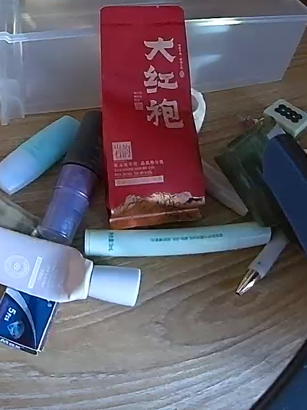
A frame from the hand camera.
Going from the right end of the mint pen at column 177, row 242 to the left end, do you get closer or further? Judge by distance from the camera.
closer

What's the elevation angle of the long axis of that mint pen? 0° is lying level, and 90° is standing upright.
0 deg

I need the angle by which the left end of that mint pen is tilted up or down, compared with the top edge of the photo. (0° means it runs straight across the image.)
4 deg down

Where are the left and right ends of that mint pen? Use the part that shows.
column 83, row 244 and column 271, row 230

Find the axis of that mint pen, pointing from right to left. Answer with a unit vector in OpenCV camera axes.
[-0.99, 0.02, -0.17]

